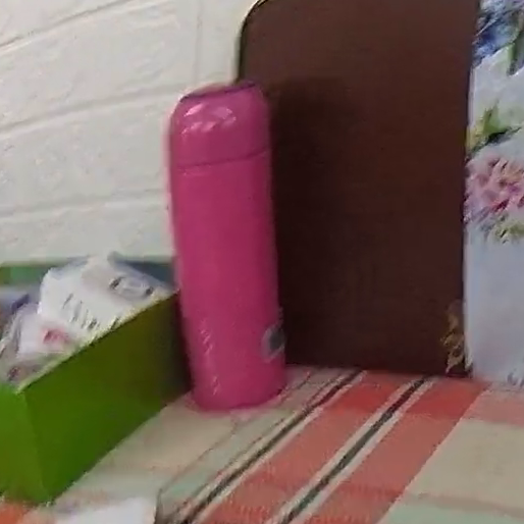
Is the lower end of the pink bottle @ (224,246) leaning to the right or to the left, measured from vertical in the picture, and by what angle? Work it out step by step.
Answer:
Ends: lower (240,410); upper (223,83)
Result: Right by 3 deg
